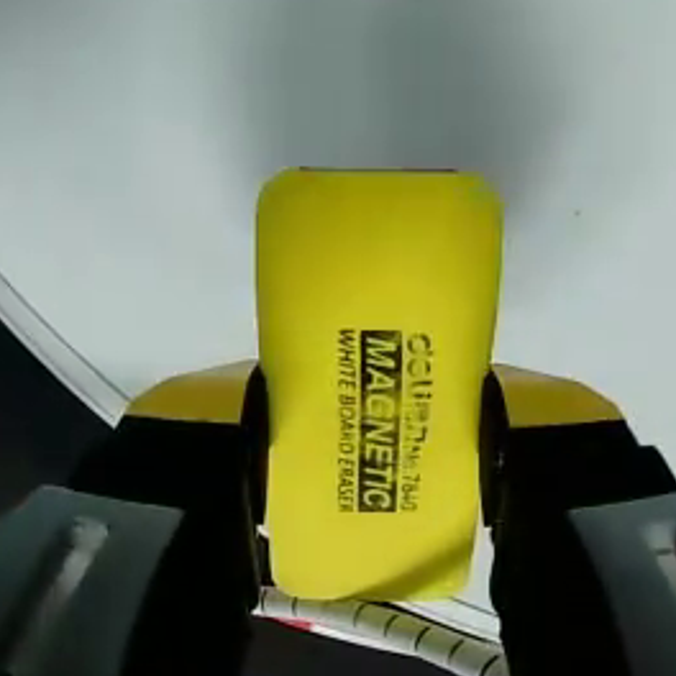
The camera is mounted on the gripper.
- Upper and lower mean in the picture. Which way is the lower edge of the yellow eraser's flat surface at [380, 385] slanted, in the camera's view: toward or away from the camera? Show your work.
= Normal (right, down, forward): [-0.05, 0.25, -0.97]
Result: away
